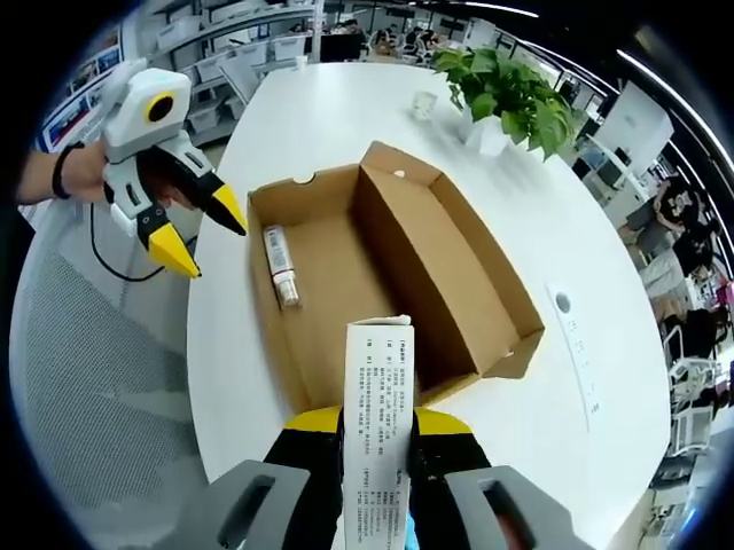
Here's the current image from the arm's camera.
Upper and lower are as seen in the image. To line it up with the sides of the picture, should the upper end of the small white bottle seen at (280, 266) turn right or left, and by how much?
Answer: Turn it 15° right
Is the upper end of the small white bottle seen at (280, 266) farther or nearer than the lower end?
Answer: Farther
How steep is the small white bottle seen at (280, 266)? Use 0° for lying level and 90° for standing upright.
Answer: 3°
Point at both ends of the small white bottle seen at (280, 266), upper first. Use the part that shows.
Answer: (270, 225) and (292, 306)
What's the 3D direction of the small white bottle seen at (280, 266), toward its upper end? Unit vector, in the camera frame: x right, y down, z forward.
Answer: (-0.38, -0.84, 0.37)
